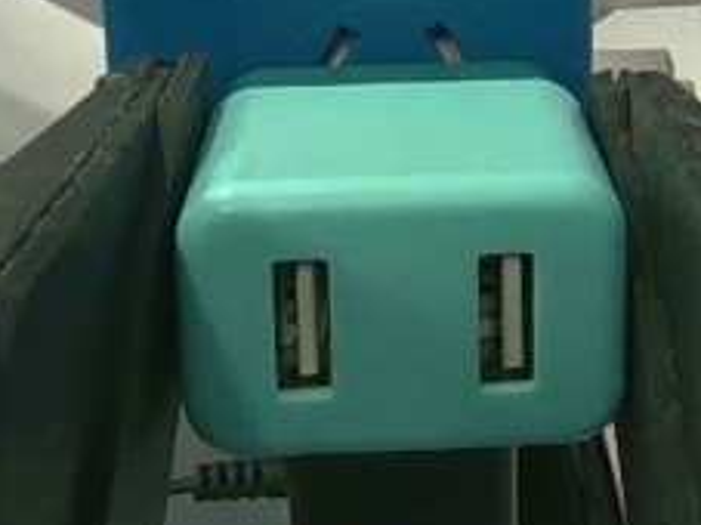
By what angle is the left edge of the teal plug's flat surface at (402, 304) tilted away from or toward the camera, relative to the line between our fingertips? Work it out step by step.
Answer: Normal (right, down, forward): x=-0.03, y=0.35, z=-0.94
Line between the fingertips: x=1.00, y=0.01, z=-0.05
Result: toward by 1°
